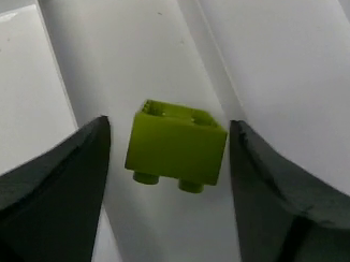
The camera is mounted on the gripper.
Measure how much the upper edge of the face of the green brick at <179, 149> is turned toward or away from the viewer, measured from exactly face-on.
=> Toward by 17 degrees.
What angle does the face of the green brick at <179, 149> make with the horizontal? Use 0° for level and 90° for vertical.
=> 25 degrees.
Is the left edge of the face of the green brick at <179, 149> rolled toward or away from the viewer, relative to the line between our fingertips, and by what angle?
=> Toward by 3 degrees.
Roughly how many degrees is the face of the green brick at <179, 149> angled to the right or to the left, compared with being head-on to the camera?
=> Right by 2 degrees.
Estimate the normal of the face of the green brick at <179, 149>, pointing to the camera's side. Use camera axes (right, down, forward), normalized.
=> (0.03, 0.24, -0.97)
